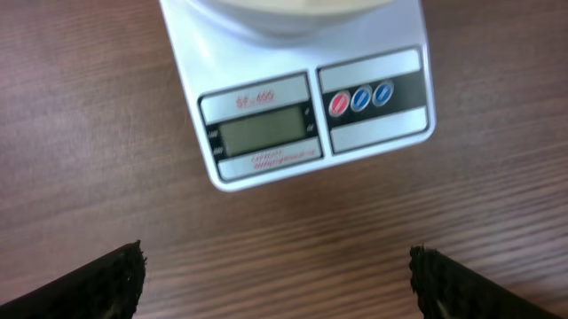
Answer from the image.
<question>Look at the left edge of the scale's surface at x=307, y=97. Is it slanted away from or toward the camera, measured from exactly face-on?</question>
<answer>toward the camera</answer>
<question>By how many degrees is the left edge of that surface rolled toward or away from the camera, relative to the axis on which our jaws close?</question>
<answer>toward the camera by 6°</answer>
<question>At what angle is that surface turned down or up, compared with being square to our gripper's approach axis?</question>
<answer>up by 16°</answer>
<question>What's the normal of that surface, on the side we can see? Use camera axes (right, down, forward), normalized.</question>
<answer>(0.10, 0.18, -0.98)</answer>
